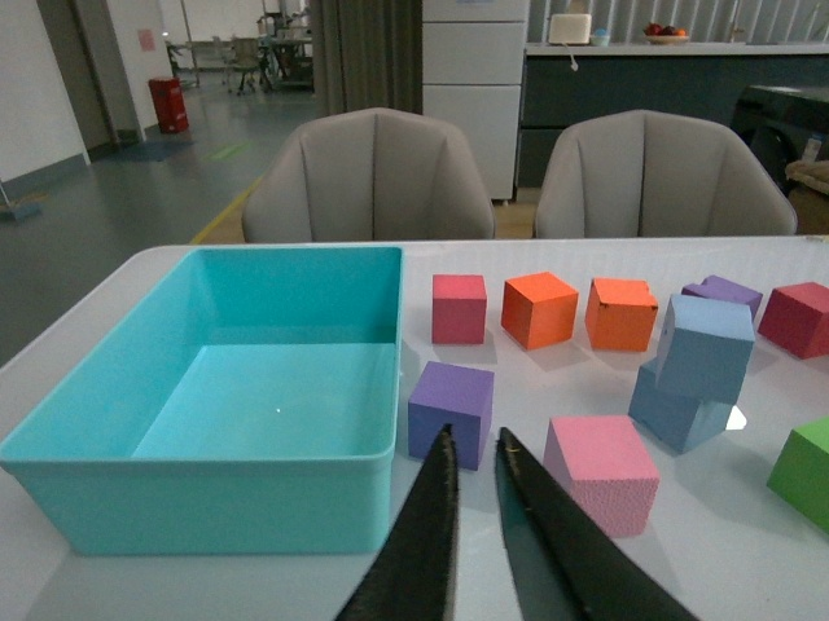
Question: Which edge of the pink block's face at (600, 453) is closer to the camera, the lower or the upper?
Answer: lower

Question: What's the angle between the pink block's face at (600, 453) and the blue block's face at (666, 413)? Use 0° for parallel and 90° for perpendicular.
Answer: 89 deg

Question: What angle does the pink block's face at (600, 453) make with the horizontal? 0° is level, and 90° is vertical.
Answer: 0 deg

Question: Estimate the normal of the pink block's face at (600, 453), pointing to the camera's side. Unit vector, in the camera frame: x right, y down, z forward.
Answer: x=-0.01, y=-0.87, z=-0.49

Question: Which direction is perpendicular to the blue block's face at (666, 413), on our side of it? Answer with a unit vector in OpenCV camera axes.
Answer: x=-0.89, y=0.24, z=-0.38

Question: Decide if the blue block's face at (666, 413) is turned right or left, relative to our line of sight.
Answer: left

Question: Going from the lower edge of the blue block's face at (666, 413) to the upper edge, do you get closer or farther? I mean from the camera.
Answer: closer

